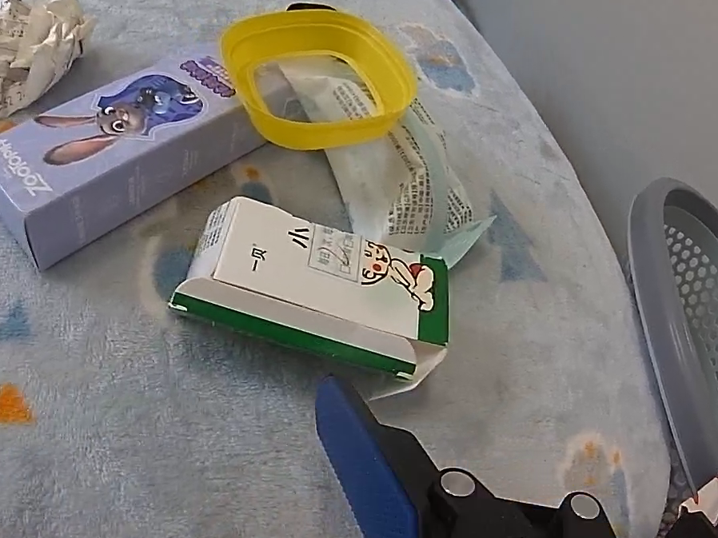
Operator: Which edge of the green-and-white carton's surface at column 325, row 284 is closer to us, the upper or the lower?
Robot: the lower edge
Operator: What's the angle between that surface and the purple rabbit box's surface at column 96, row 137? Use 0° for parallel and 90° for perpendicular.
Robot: 1 degree
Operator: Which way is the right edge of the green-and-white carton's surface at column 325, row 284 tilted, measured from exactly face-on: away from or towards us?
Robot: away from us
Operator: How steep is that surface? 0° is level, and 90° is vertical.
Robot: 1 degree
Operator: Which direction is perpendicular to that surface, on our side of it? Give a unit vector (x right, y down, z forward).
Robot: x=0.35, y=-0.56, z=-0.75
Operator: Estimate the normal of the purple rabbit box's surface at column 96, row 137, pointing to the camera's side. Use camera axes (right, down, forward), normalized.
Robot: x=0.36, y=-0.54, z=-0.76
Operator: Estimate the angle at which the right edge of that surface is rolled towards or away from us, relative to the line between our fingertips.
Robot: 0 degrees
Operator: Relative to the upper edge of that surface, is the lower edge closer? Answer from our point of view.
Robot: yes
